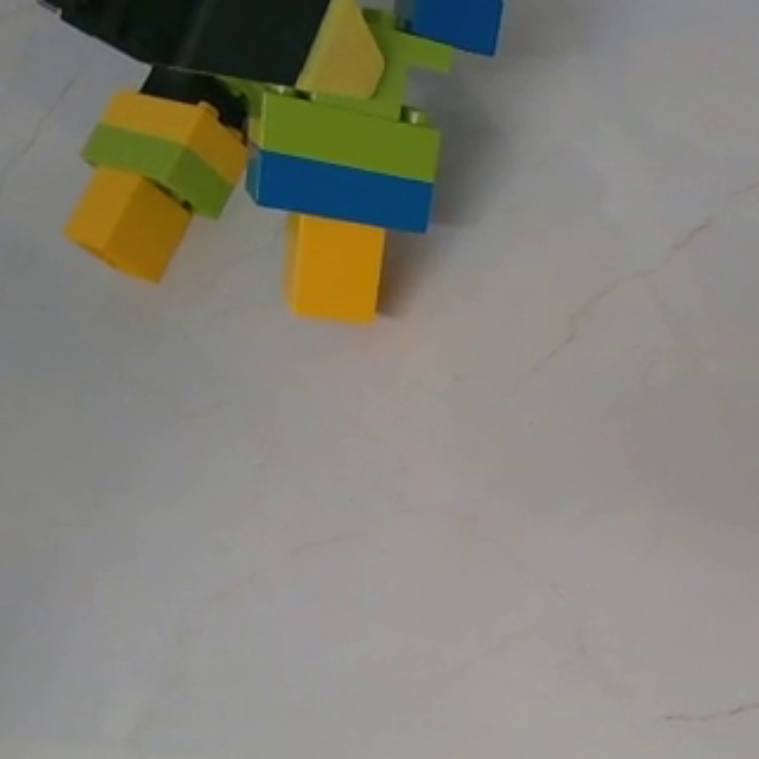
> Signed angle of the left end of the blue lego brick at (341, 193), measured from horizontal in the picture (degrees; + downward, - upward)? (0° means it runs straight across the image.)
-10
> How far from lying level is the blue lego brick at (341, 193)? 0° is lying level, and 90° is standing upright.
46°
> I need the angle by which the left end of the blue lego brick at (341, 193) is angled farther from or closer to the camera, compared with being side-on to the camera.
10° closer
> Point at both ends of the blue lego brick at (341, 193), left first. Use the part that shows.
(247, 176) and (430, 210)
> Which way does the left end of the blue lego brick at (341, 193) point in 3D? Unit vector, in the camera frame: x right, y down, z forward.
(-0.97, -0.08, -0.22)
